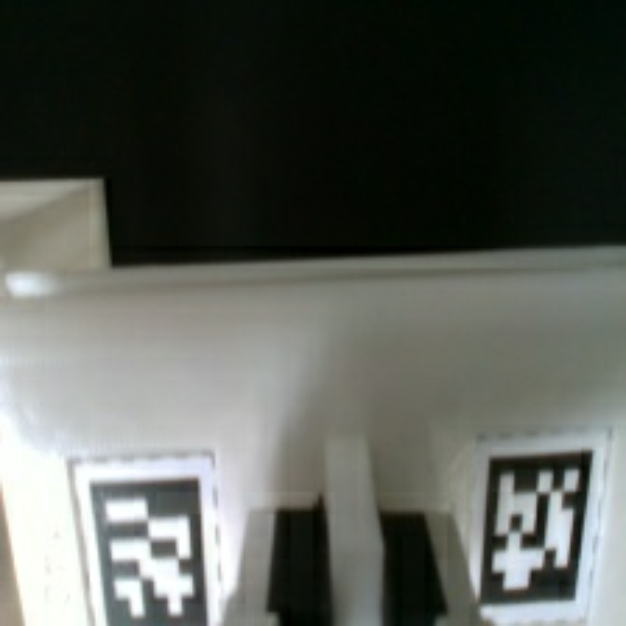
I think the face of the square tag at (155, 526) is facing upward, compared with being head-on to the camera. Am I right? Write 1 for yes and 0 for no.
0
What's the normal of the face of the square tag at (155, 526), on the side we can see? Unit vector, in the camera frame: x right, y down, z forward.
[0.01, 0.32, -0.95]
